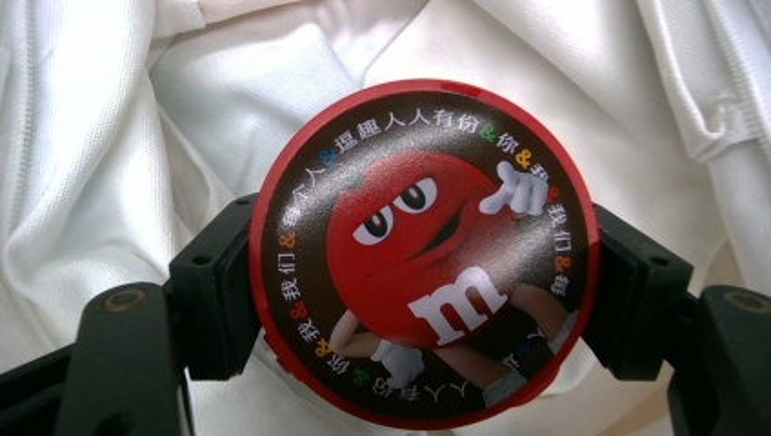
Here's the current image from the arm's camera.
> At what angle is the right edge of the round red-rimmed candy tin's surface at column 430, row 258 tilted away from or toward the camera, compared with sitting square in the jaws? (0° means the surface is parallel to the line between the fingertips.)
0 degrees
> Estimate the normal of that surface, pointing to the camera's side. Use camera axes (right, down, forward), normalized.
[0.01, 0.02, -1.00]
